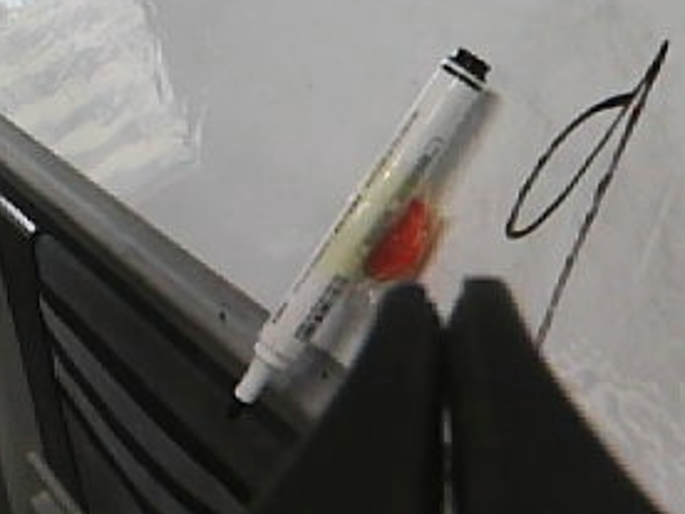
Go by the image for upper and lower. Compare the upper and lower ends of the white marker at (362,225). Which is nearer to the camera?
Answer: upper
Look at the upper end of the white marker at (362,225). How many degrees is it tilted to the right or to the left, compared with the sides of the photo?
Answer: right by 35°
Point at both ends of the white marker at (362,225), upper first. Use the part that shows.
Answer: (479,59) and (238,402)
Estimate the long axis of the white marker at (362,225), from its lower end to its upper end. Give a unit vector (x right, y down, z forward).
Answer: [0.57, -0.80, -0.21]
